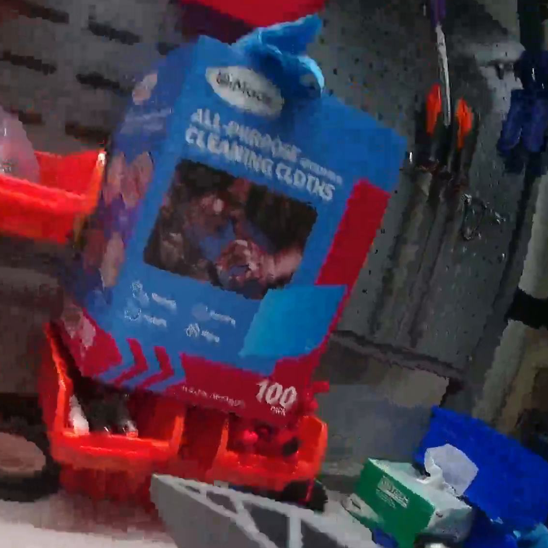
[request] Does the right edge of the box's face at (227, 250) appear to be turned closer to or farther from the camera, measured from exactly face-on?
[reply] farther from the camera
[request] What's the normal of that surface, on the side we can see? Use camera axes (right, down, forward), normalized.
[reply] [0.50, 0.18, -0.84]
